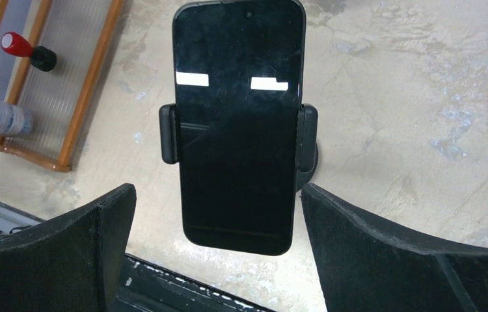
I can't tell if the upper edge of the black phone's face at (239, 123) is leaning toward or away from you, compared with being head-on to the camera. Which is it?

toward me

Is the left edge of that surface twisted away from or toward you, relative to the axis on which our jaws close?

away from me

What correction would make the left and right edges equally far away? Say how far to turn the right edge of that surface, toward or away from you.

turn it away from me by 11 degrees

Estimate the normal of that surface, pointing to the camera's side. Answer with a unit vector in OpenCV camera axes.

[-0.17, 0.25, -0.95]

